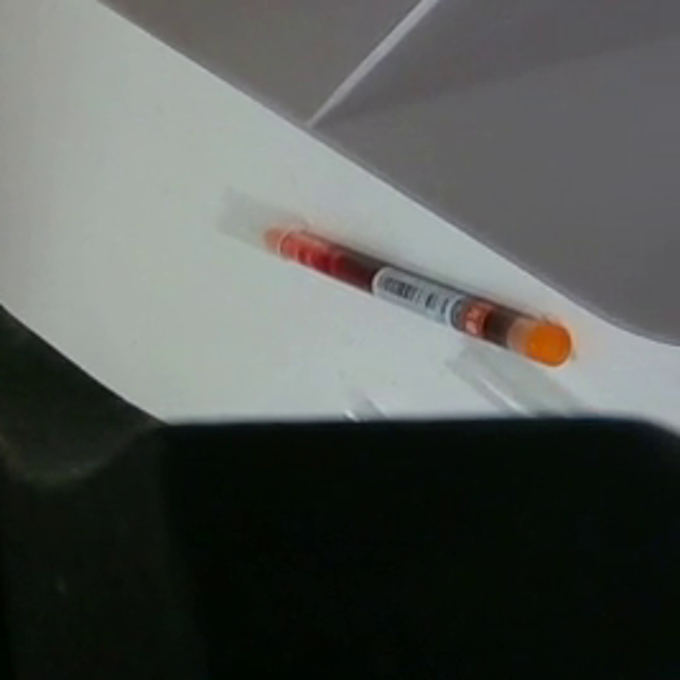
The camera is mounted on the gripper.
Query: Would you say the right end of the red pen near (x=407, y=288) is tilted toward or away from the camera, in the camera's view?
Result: toward
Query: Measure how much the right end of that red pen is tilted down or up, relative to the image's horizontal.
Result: down by 21°
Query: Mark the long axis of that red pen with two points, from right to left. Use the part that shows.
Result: (x=571, y=352) and (x=265, y=233)
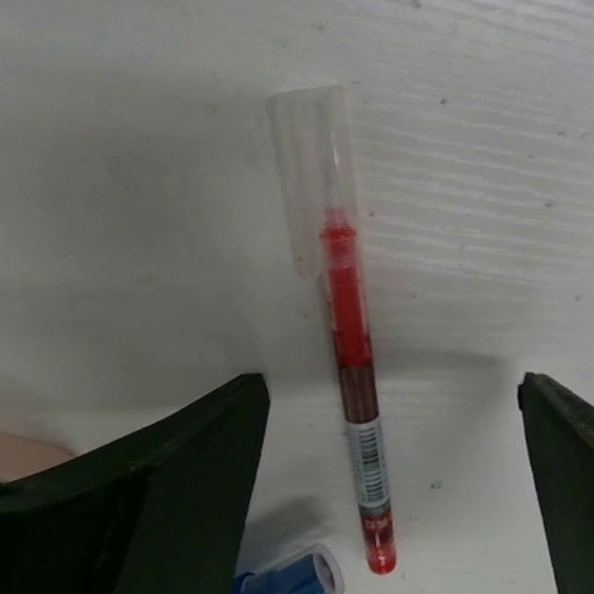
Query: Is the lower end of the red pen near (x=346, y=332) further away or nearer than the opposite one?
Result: further away
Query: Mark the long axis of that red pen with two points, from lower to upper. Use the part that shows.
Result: (x=390, y=572) and (x=302, y=91)
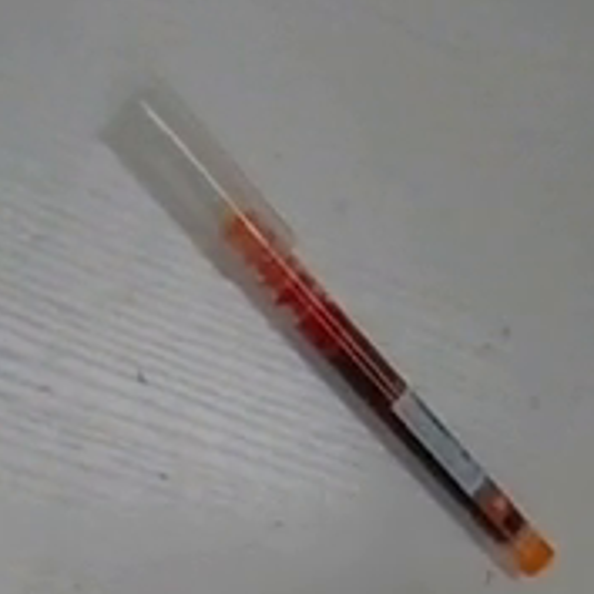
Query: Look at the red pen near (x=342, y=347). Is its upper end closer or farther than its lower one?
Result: closer
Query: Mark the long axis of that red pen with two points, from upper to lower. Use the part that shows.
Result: (x=126, y=107) and (x=541, y=569)
